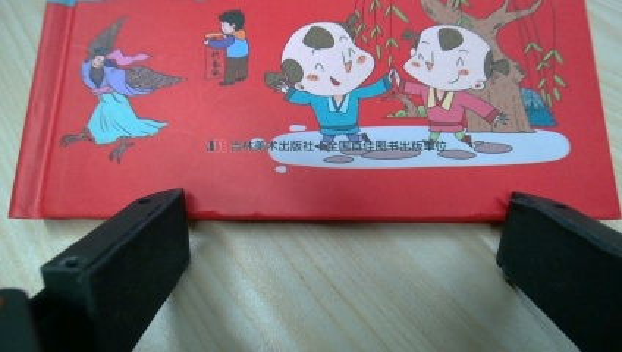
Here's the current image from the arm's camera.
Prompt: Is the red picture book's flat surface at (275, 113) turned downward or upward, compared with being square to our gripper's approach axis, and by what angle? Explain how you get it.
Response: Normal (right, down, forward): x=-0.03, y=-0.29, z=-0.96
Fingers: x=-0.01, y=-0.31, z=0.95
Result: 35 degrees upward

